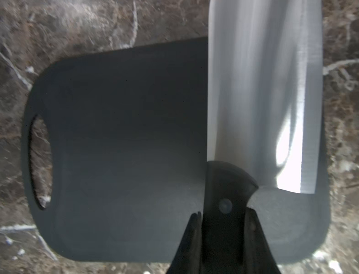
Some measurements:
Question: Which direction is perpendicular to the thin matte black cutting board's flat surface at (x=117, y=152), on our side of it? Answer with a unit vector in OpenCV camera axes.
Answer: [-0.33, 0.03, -0.94]

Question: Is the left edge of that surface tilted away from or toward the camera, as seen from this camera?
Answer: Away from the camera.

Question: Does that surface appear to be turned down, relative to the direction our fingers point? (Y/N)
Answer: N

